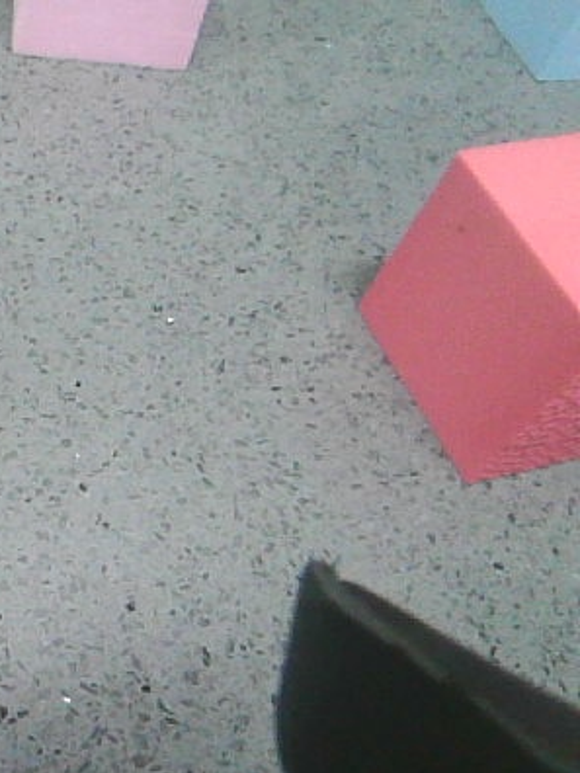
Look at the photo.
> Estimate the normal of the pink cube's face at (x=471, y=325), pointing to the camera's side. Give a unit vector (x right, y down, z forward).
[-0.85, 0.16, -0.51]
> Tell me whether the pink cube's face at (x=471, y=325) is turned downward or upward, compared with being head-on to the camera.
Down.
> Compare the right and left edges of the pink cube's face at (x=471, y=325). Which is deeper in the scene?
Left.
